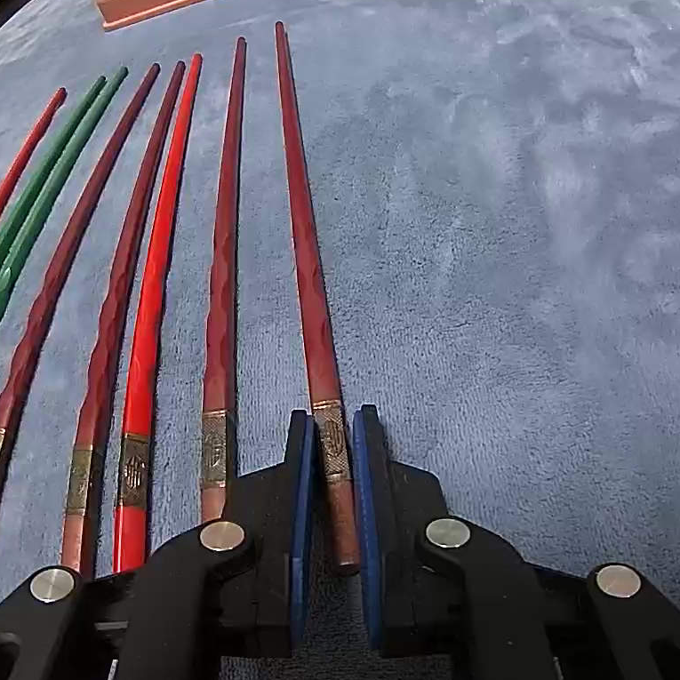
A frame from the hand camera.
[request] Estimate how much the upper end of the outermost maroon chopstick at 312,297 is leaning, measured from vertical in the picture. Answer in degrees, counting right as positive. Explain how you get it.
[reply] Ends: upper 279,22; lower 350,572
Result: -7
